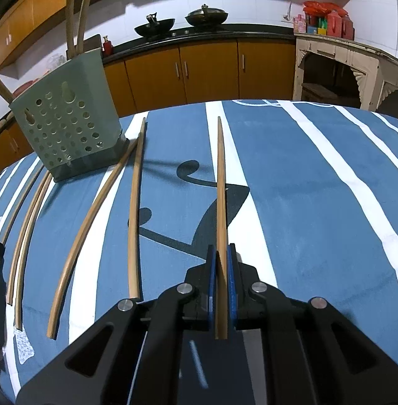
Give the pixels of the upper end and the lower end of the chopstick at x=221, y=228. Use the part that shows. x=220, y=116 and x=223, y=339
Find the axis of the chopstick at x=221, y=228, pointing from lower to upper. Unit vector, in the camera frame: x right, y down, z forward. [0.07, -0.74, 0.66]
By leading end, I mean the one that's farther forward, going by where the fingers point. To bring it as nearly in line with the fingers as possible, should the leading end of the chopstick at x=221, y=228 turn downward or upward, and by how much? Turn it down by 33 degrees.
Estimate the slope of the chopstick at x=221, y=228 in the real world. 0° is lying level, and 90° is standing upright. 2 degrees.
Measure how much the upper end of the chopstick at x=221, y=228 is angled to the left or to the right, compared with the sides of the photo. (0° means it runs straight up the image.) Left by 1 degree.
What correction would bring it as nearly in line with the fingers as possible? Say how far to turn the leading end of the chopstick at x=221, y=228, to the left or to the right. Turn it right by 1 degree.
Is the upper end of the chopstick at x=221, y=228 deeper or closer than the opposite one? Deeper.
